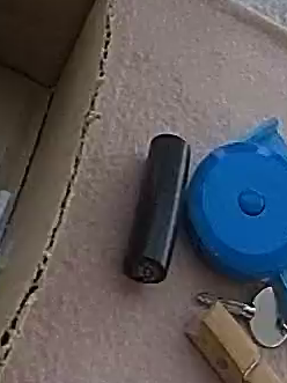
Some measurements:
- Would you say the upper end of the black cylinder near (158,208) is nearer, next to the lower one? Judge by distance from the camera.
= Nope.
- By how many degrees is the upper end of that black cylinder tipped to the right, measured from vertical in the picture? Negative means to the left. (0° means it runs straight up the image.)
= 11
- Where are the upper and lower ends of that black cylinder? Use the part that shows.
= (170,133) and (142,283)
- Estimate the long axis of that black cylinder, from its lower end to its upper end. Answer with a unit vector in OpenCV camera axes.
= (0.18, -0.80, 0.57)
